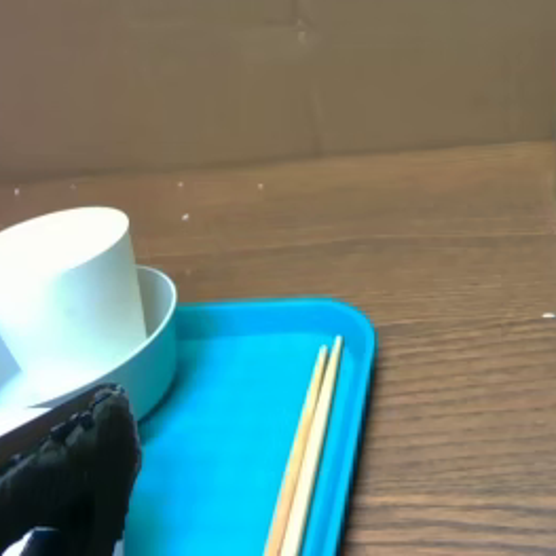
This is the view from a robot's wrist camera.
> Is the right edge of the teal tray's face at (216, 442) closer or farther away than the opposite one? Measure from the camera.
closer
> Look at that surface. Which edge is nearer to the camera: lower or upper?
lower
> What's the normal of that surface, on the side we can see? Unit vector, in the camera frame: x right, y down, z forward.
(-0.23, -0.82, -0.53)
